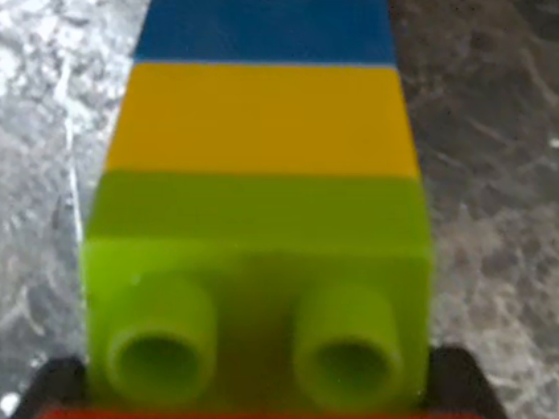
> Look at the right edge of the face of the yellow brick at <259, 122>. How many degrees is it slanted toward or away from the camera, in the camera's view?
2 degrees away from the camera
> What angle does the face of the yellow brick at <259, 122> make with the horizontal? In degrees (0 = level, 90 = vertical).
87 degrees
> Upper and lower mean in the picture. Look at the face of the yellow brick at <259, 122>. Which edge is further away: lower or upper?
the upper edge
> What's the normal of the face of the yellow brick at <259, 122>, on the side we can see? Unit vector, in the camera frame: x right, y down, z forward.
x=0.04, y=-0.74, z=-0.67
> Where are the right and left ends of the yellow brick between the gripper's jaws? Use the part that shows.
<416, 126> and <109, 115>
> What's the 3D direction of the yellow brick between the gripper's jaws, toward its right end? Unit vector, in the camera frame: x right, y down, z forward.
x=1.00, y=0.03, z=0.02
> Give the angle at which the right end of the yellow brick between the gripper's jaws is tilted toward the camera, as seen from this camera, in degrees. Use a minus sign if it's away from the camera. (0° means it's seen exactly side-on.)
0
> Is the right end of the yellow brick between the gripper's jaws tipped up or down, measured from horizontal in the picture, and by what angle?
2 degrees down
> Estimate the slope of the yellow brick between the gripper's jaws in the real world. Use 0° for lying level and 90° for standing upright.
1 degree
